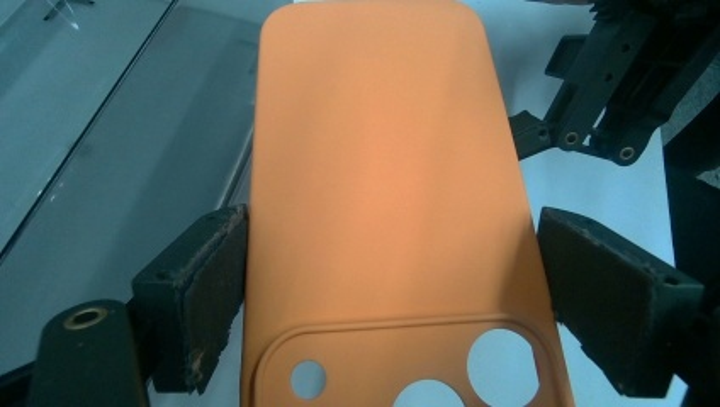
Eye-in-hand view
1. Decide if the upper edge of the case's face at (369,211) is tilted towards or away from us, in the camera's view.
Away
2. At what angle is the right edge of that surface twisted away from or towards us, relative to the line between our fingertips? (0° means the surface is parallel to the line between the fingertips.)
1° away
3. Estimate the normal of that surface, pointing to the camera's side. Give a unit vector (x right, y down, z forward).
x=0.02, y=-0.38, z=-0.93
